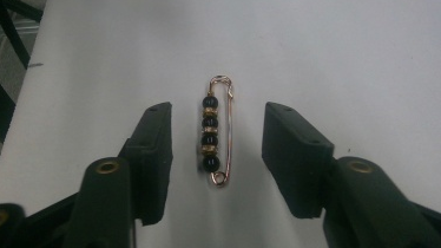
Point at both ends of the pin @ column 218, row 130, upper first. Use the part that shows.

column 220, row 76 and column 215, row 185

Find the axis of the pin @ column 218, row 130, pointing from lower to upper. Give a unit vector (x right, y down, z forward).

[0.04, -0.88, 0.48]

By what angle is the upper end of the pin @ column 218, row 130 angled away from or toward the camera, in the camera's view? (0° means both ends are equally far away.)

away by 28 deg

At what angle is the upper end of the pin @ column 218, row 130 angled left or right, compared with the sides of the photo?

right by 3 deg

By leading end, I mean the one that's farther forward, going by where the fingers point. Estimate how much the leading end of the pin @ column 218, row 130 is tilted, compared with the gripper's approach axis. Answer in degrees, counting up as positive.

40

